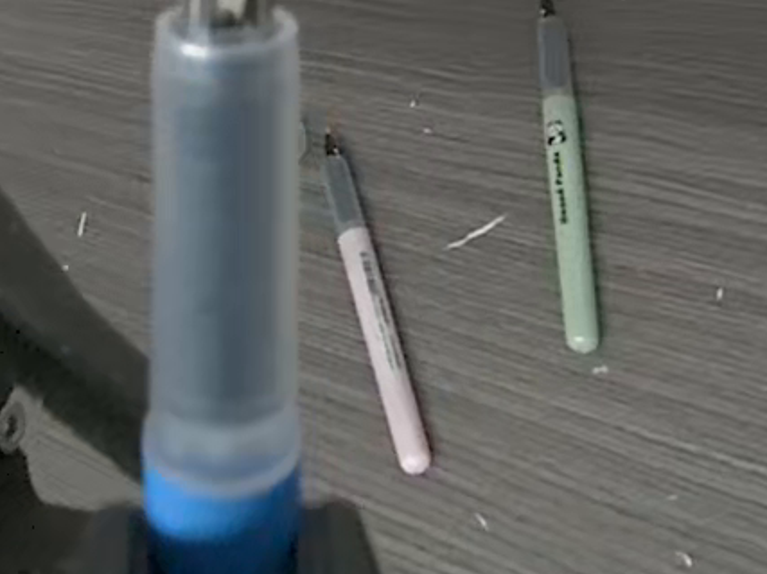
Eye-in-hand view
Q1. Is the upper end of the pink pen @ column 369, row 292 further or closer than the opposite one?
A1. Further.

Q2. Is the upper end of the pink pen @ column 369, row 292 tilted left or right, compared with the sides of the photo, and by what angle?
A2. 15 deg left.

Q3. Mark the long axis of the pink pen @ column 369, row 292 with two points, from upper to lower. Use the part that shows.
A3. column 323, row 125 and column 418, row 474

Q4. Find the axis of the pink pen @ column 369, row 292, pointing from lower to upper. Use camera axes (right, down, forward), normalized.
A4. (-0.25, -0.84, 0.49)

